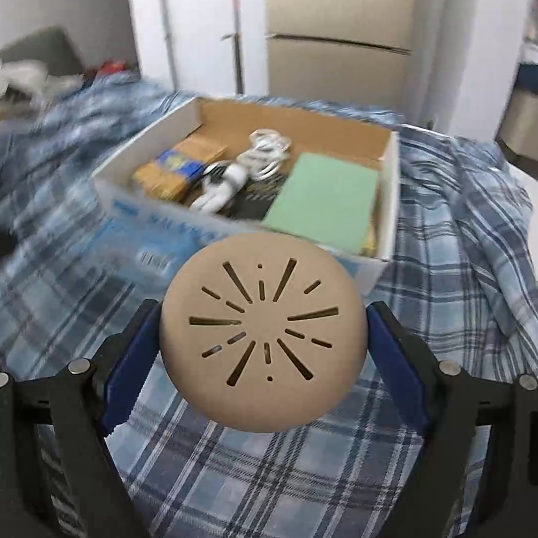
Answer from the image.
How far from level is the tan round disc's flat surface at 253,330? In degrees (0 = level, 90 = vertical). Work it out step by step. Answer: Normal (right, down, forward): x=-0.01, y=-0.46, z=-0.89
Up: x=0.01, y=-0.60, z=-0.80
Result: 9 degrees
